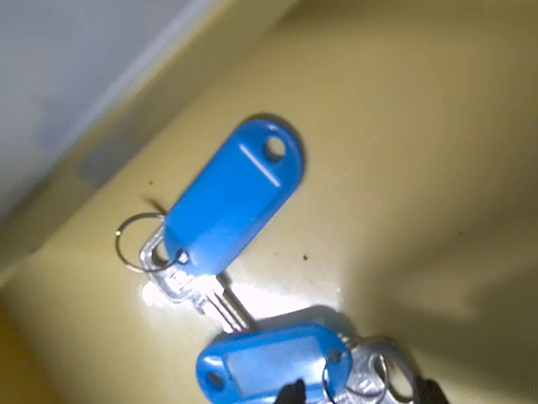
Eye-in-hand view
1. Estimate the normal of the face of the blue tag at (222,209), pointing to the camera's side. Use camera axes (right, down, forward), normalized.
(-0.41, 0.25, -0.88)
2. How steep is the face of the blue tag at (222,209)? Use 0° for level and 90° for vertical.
2°
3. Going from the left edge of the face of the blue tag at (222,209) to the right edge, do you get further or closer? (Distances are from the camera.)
Closer
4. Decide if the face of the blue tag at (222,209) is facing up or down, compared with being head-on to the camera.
Down
